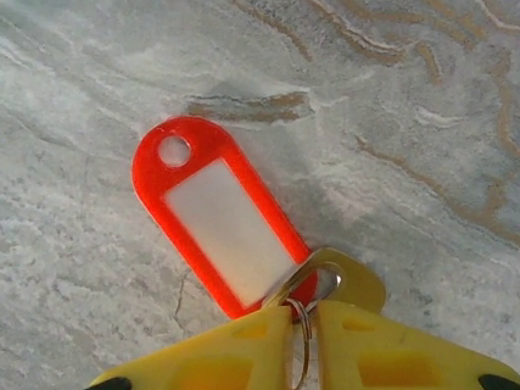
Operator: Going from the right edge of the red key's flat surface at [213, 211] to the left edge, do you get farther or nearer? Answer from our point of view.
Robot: Farther.
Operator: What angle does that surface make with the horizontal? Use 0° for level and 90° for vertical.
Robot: 0°.
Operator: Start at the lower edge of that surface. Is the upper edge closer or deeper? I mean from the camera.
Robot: Closer.
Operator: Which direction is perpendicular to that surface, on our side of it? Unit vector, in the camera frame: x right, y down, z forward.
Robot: [-0.11, 0.30, -0.95]
